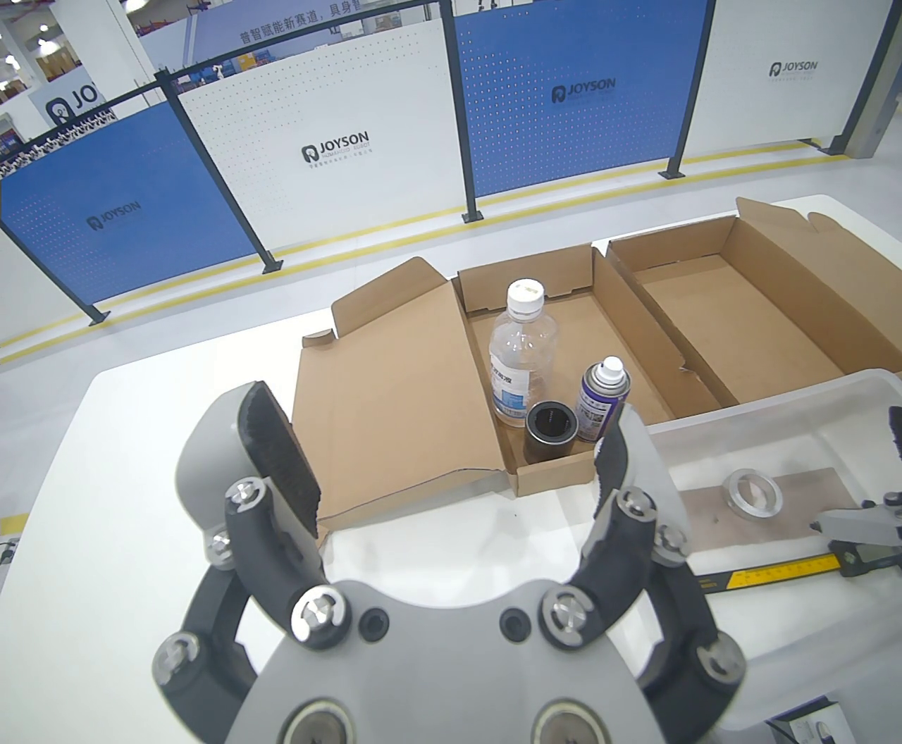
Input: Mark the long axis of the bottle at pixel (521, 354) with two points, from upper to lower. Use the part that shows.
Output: (531, 279) and (512, 426)
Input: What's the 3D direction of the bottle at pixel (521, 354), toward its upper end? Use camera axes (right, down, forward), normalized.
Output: [-0.04, -0.75, -0.66]
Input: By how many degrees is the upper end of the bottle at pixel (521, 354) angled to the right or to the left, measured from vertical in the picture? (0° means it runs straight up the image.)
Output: Right by 7°
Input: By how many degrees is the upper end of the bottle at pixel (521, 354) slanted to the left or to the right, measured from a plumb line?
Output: Right by 5°
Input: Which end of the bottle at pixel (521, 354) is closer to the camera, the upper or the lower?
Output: Upper
